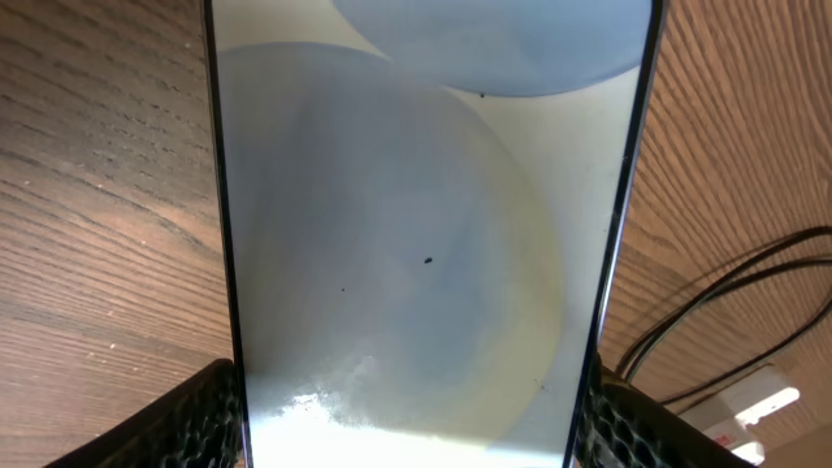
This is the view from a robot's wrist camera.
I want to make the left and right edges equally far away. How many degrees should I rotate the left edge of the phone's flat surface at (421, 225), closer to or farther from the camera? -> Turn it 5° closer to the camera.
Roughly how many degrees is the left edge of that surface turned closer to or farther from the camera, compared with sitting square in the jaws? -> 5° farther from the camera.
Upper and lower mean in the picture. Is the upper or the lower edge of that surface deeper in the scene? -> The lower edge.
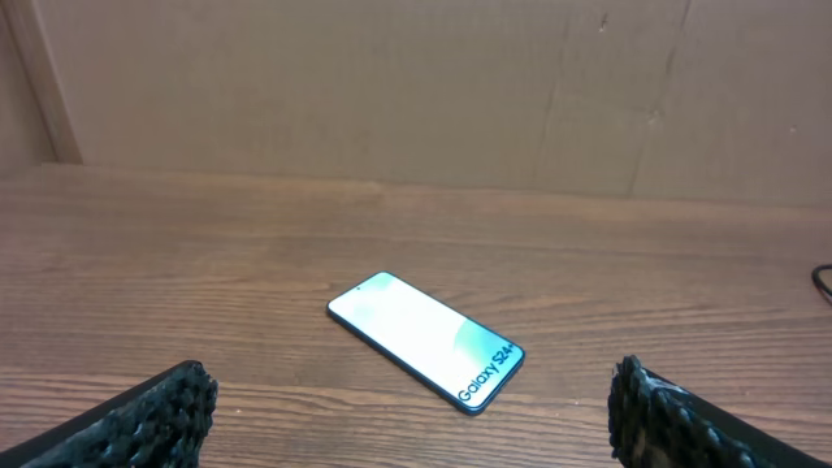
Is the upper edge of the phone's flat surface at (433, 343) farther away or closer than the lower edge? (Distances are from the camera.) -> Farther away.
